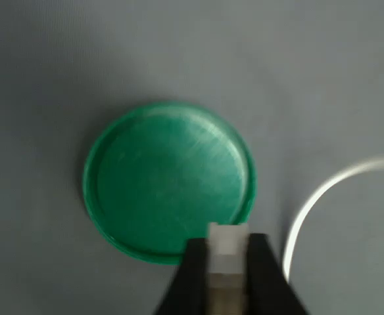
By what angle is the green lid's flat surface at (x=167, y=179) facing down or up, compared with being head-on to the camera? 18 degrees down.
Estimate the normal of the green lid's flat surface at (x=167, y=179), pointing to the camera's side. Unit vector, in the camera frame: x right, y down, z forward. (0.05, 0.26, -0.96)
